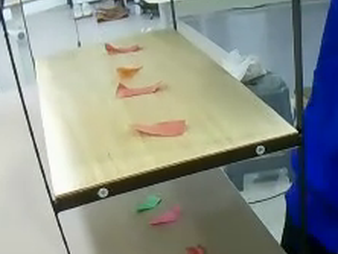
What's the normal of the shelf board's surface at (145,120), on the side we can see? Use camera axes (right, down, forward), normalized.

[-0.14, -0.90, -0.42]

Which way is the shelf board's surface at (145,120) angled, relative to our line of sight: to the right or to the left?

to the left

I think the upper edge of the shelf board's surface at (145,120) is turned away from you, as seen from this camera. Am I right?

yes

